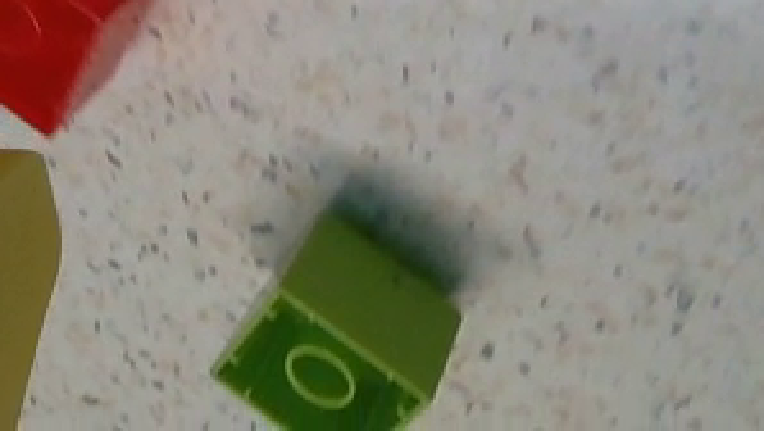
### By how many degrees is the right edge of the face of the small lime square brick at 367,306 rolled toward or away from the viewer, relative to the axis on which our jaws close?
30° away from the viewer.

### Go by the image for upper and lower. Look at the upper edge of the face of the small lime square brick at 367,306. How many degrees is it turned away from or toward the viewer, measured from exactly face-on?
32° away from the viewer.

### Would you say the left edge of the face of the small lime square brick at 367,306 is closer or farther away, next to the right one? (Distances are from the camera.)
Closer.

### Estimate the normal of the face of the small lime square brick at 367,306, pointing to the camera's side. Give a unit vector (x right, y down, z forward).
x=0.47, y=-0.53, z=-0.70

